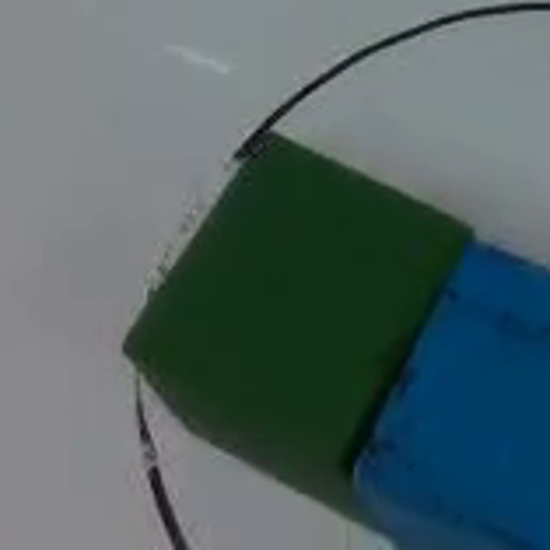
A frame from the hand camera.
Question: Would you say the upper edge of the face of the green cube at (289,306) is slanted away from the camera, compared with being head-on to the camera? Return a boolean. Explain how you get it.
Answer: Normal (right, down, forward): (-0.25, -0.38, -0.89)
Result: True

